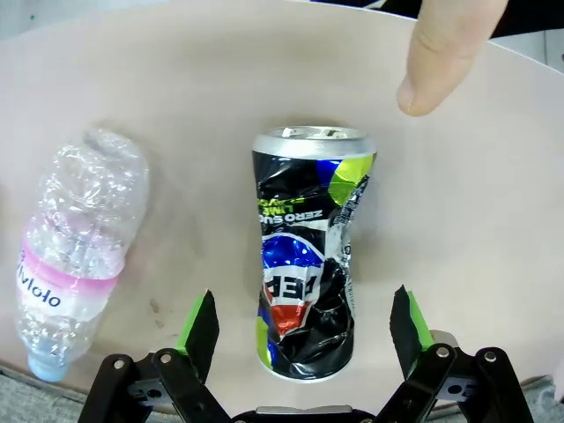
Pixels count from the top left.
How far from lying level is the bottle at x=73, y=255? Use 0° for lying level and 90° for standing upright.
6 degrees.
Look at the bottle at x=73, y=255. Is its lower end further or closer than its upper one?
Further.
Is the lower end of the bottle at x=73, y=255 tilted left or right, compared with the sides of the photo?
Left.
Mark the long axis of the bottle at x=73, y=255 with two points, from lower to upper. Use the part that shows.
x=47, y=381 and x=120, y=135
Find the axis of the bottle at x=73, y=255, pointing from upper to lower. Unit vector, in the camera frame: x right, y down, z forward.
[-0.51, 0.85, 0.15]
